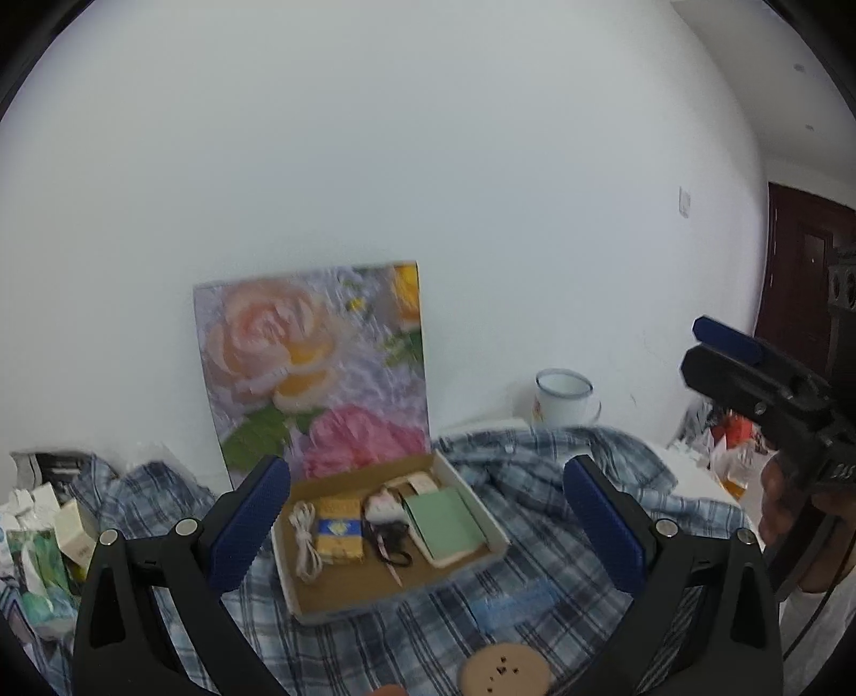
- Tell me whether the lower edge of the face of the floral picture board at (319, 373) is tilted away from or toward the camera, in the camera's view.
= Away.
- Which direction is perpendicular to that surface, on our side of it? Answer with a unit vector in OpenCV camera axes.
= [0.37, 0.10, -0.92]
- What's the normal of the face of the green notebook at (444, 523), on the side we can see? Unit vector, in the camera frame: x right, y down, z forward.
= [0.15, -0.88, -0.45]
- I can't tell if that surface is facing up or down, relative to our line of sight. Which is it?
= Up.
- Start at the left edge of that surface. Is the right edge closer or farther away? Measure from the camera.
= Farther away.
